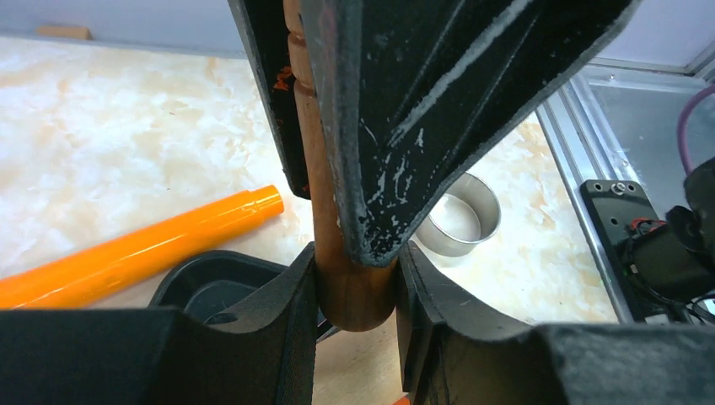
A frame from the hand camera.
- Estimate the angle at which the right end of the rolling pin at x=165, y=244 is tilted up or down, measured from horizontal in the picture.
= up by 22°
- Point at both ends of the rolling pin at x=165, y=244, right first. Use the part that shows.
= x=280, y=197 and x=2, y=311
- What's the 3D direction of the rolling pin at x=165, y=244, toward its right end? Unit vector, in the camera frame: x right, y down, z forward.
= (0.81, -0.38, 0.44)
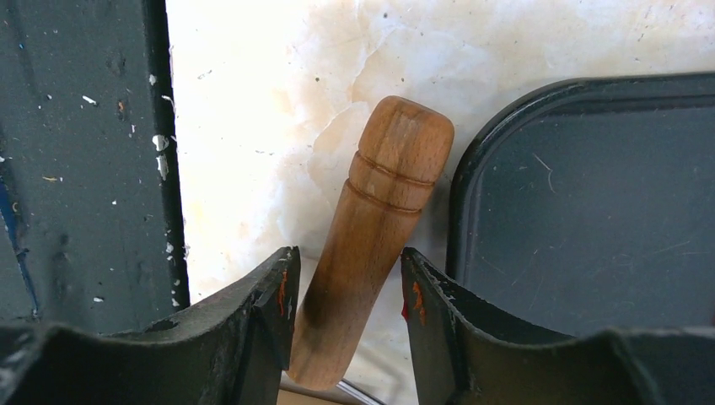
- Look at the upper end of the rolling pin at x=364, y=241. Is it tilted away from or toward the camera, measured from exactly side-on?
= toward
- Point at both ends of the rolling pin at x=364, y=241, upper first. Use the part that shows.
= x=421, y=105 and x=303, y=386
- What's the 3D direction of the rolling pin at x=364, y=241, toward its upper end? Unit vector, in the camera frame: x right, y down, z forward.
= (0.34, -0.87, -0.37)
